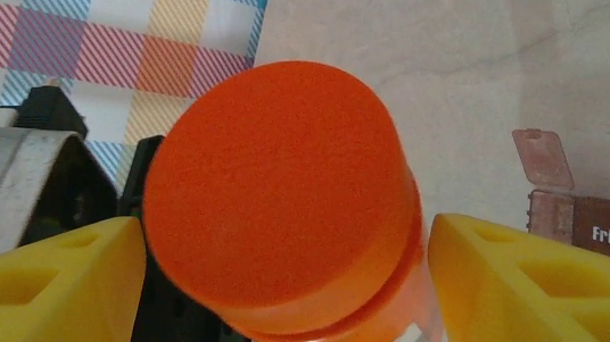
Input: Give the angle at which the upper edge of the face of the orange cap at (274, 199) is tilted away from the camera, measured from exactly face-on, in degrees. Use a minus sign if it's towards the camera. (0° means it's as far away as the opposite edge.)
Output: 22
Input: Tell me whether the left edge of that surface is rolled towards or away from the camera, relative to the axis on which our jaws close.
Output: away
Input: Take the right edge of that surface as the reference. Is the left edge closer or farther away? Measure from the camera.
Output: farther away
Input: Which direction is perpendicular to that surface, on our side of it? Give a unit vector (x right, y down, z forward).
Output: x=-0.18, y=-0.41, z=-0.89
